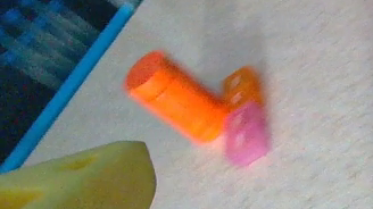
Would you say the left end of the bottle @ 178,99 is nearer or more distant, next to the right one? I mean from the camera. nearer
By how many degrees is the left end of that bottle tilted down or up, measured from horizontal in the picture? 37 degrees up
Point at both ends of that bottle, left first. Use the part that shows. 134,65 and 221,132
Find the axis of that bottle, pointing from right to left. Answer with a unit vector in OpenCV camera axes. x=-0.67, y=-0.55, z=-0.50
